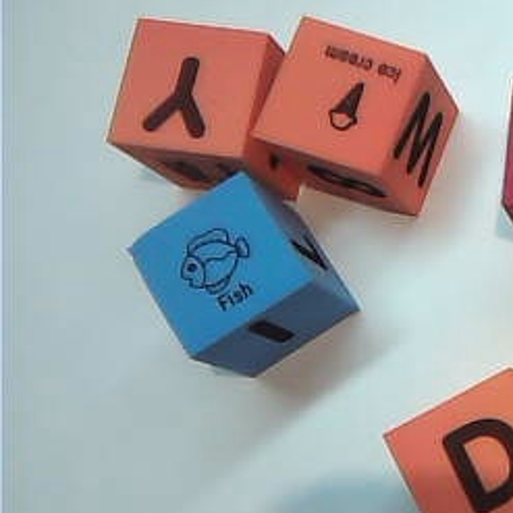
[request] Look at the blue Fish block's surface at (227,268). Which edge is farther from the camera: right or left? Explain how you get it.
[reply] Normal (right, down, forward): [-0.41, -0.24, -0.88]
Result: Left.
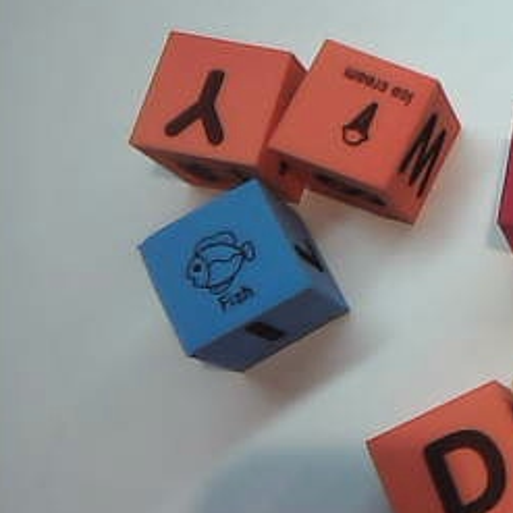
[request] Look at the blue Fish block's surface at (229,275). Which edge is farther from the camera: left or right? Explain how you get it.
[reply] Normal (right, down, forward): [-0.37, -0.23, -0.90]
Result: Left.
